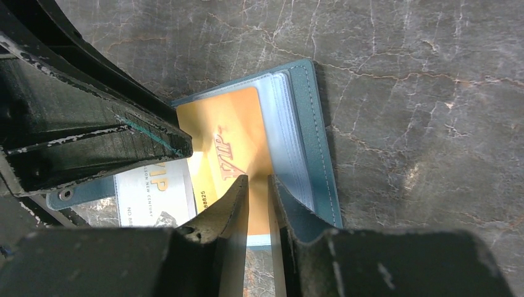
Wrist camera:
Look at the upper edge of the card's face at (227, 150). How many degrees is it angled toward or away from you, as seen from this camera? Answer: 10° toward me
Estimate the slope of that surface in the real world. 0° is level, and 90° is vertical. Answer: 7°
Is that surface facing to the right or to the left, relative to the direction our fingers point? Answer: to the left
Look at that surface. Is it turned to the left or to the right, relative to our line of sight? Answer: to the left
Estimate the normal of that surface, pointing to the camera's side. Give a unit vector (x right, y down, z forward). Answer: x=-0.32, y=0.15, z=-0.94
